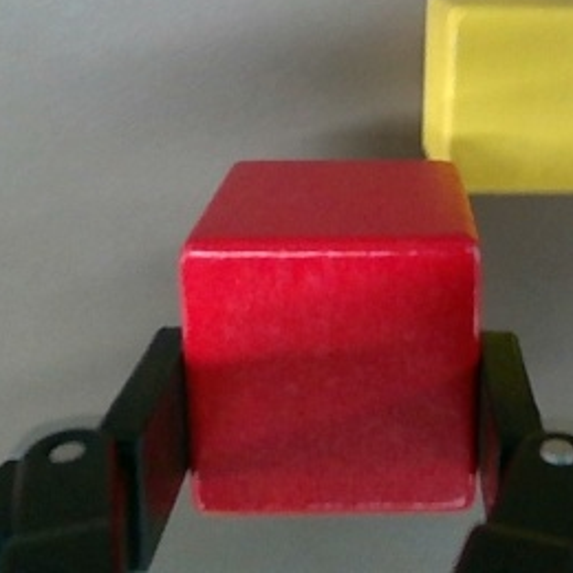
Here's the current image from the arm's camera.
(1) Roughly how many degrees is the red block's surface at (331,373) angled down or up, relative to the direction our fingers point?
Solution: 1° down
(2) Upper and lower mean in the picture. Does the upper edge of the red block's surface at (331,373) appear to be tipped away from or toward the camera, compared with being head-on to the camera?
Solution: toward
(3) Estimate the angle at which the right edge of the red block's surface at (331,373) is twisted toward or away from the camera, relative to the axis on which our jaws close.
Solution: 1° away
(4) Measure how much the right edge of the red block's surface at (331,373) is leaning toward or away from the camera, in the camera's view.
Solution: 2° toward
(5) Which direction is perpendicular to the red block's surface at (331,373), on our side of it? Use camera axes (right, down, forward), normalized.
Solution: x=-0.09, y=0.36, z=-0.93
